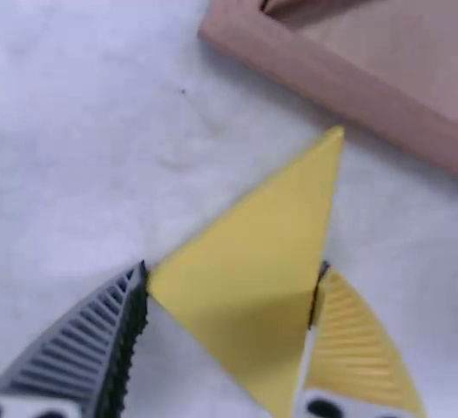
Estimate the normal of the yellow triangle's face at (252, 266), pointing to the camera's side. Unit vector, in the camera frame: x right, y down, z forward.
[0.05, 0.32, -0.94]
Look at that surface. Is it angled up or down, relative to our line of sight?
down
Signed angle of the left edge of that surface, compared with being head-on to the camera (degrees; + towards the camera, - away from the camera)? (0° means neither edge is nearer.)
6
